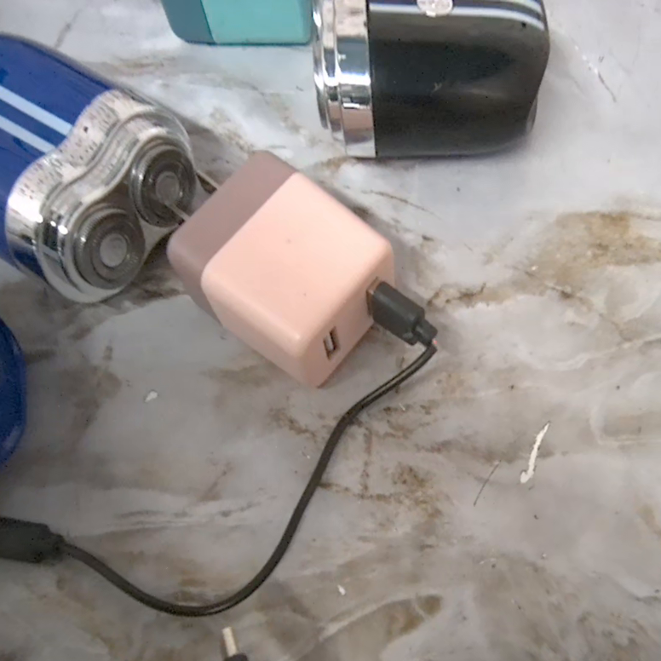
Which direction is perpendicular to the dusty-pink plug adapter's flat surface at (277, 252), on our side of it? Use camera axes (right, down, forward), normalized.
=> [-0.11, -0.48, -0.87]
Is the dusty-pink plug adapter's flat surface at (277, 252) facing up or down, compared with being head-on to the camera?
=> Up.
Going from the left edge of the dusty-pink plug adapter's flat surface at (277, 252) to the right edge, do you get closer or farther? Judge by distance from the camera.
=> Closer.
